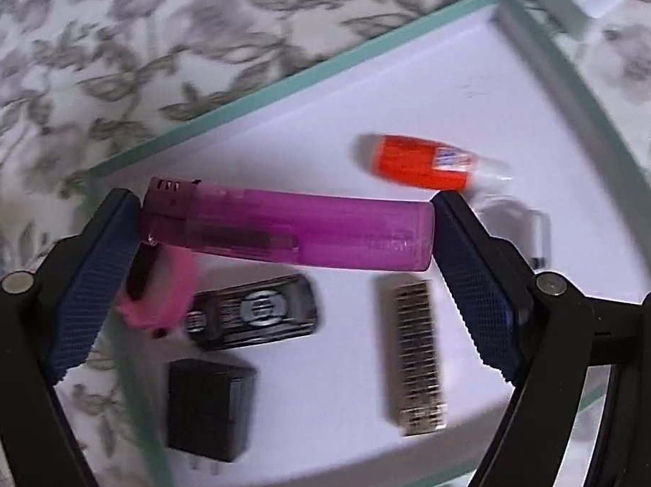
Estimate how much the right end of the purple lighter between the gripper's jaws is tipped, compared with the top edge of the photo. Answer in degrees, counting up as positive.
-7
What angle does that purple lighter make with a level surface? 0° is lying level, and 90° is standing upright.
8°
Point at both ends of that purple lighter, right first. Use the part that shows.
x=433, y=242 and x=143, y=206
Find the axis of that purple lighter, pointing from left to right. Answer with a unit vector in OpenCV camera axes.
x=0.99, y=0.11, z=-0.02
